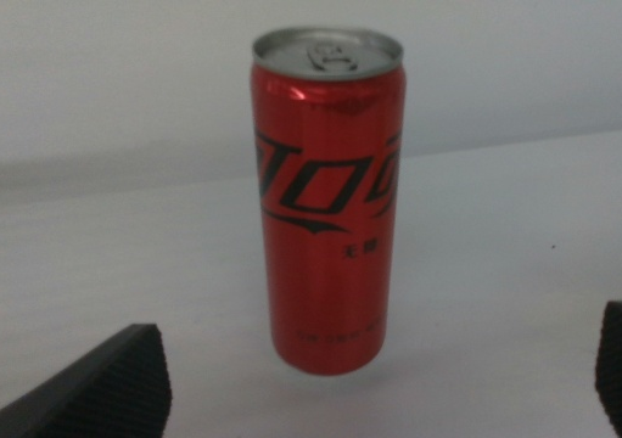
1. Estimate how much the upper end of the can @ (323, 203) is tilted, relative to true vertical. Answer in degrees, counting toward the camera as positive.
-1
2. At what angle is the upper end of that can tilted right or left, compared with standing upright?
right by 1 degree
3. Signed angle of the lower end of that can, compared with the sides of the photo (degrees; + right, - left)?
1
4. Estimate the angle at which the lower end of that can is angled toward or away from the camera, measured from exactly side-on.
away from the camera by 35 degrees
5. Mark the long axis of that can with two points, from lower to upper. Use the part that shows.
(325, 375) and (321, 27)
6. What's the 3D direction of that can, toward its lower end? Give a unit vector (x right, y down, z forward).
[0.02, 0.84, 0.55]
